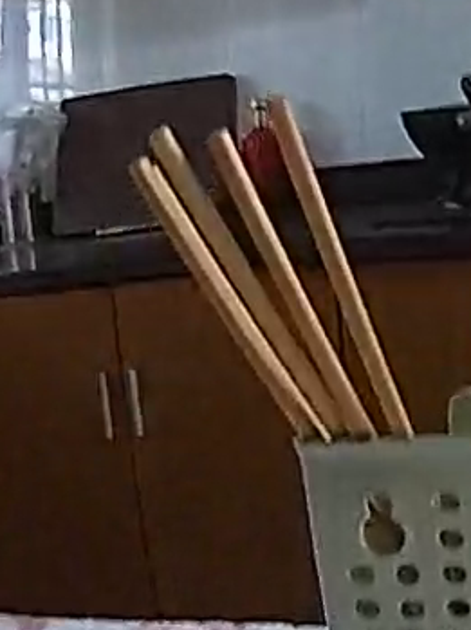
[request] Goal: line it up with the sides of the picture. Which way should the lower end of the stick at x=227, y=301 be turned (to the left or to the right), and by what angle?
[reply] turn it to the left by 32 degrees
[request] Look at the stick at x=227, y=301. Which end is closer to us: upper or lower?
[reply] the upper end
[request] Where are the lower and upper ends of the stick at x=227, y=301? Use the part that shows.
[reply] x=319, y=443 and x=139, y=158
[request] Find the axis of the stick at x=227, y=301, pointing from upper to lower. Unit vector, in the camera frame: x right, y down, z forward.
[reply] [0.53, 0.81, 0.26]
